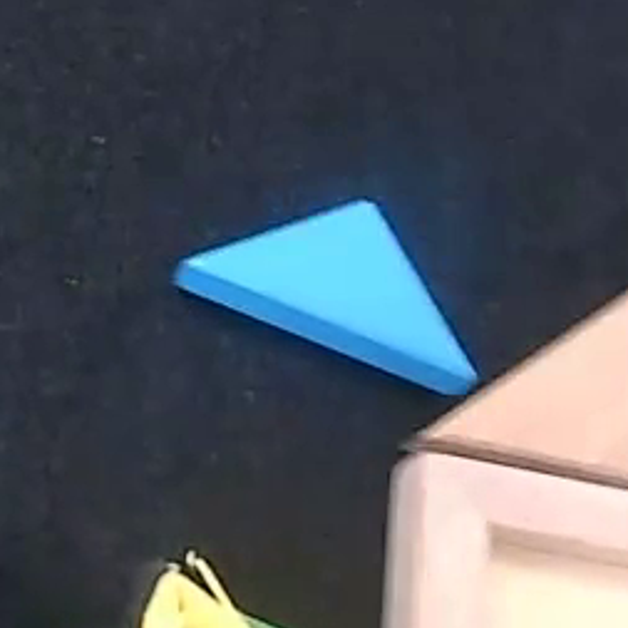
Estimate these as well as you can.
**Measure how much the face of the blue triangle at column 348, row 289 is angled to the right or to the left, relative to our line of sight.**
right by 24°

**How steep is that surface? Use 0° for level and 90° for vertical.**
1°

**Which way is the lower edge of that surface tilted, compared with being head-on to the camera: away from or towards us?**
towards

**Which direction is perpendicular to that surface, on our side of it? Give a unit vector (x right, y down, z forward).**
x=0.35, y=-0.40, z=-0.85

